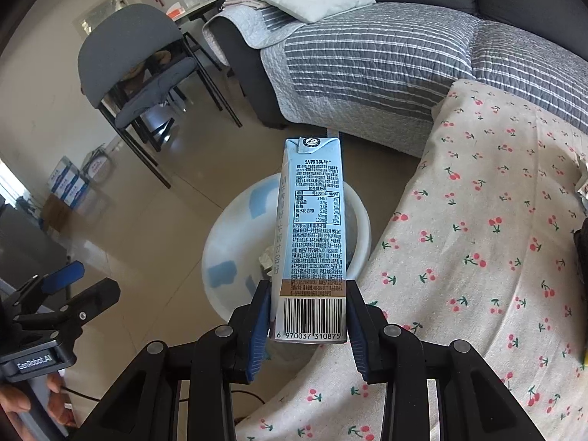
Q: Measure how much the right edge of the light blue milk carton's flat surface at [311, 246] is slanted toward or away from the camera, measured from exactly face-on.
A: 1° toward the camera
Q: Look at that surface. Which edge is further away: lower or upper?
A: the upper edge
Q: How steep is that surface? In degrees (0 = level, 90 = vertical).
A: 18°
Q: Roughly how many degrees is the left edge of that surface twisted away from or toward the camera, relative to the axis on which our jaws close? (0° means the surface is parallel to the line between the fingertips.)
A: 2° away from the camera
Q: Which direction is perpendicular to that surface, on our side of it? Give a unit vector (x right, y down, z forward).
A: x=-0.08, y=-0.40, z=-0.91
